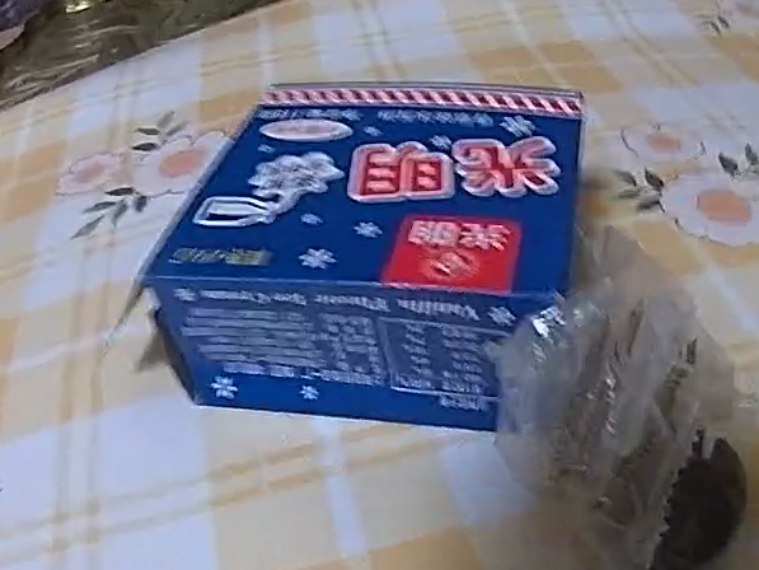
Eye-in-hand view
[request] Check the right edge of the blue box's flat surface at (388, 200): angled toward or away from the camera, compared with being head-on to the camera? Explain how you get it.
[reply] Normal (right, down, forward): [-0.11, -0.76, -0.64]
Result: toward the camera
